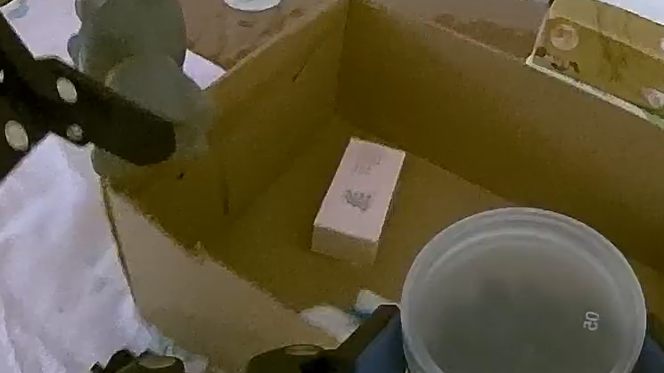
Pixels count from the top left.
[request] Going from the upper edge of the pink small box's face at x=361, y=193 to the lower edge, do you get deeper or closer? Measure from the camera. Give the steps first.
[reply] Normal (right, down, forward): [0.06, -0.68, -0.73]
Result: closer
